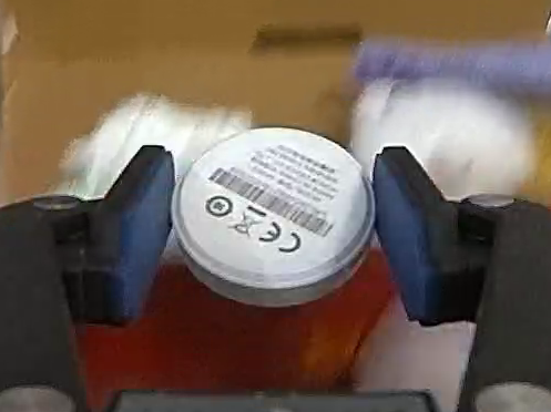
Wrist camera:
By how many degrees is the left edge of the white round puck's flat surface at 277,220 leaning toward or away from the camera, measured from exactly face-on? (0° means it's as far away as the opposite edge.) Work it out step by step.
Normal (right, down, forward): x=0.01, y=-0.48, z=-0.88
Result: Toward by 1 deg

